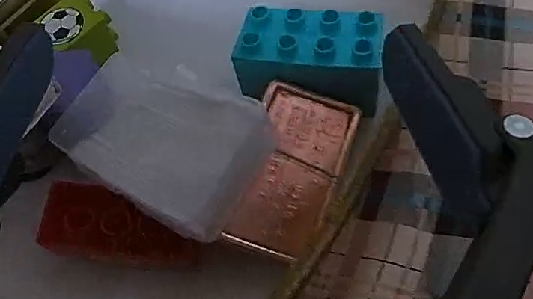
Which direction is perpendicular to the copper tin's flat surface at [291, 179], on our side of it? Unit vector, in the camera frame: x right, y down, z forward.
x=0.12, y=-0.32, z=-0.94
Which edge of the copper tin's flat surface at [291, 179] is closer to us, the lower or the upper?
Lower.
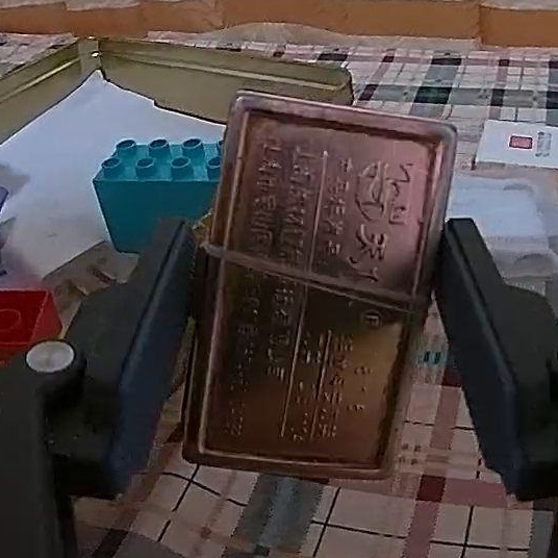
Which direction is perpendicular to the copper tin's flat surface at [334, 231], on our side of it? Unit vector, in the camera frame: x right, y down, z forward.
x=0.00, y=0.19, z=-0.98
